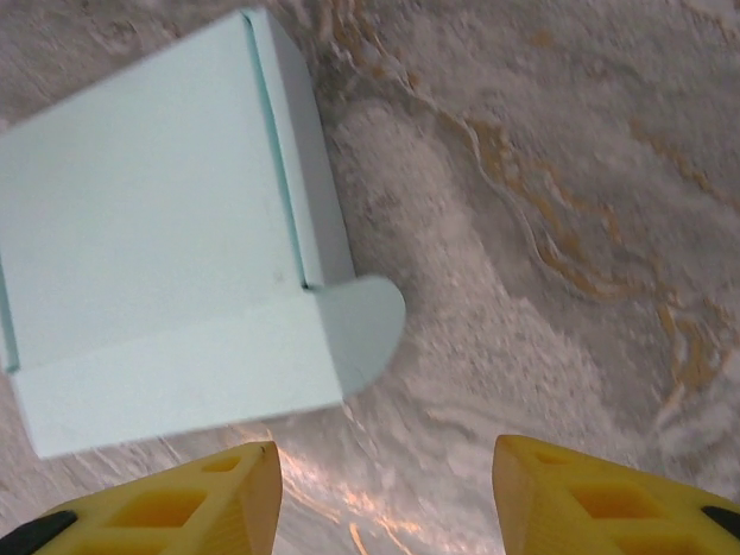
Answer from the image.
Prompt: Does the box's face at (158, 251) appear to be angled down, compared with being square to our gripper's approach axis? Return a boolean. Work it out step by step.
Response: Normal (right, down, forward): x=-0.33, y=0.01, z=-0.95
Fingers: x=0.02, y=-0.41, z=0.91
Result: false

